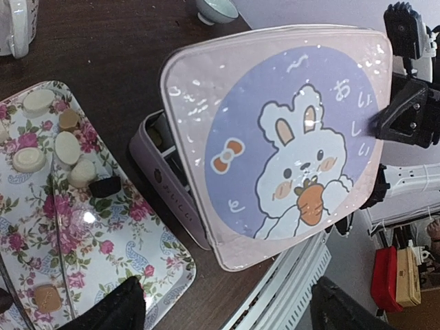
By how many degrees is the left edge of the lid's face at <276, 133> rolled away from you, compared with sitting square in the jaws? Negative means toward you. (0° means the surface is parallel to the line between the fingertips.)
-19
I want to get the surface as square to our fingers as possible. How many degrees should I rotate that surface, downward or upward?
Turn it up by 4°
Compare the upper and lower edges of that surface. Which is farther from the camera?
Lower
